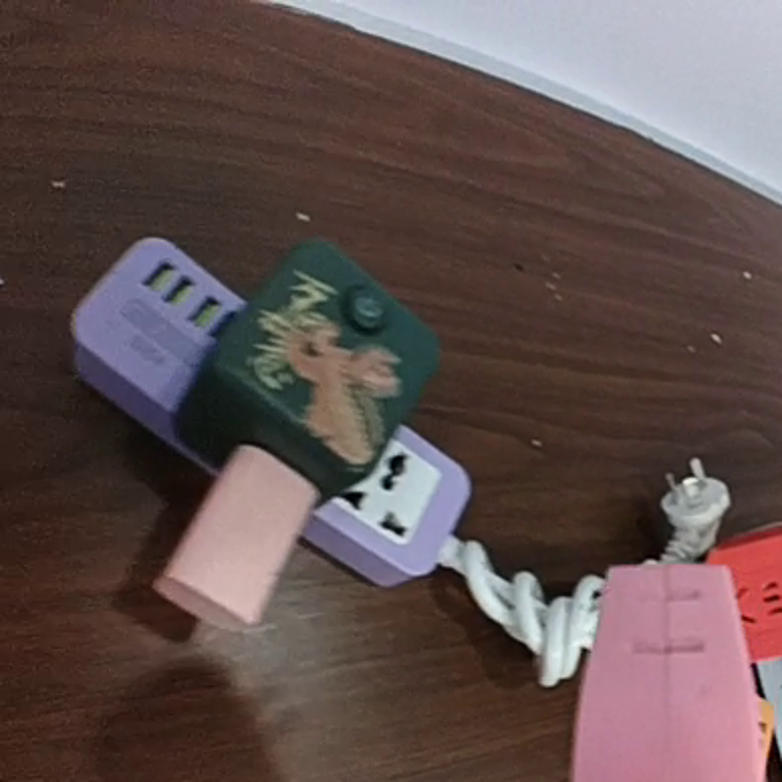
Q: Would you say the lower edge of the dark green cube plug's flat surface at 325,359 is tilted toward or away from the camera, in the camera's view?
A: toward the camera
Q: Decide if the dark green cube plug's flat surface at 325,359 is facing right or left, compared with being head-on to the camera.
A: right
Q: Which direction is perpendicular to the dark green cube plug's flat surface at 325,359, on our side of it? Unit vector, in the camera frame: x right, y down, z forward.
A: (0.49, -0.33, -0.81)
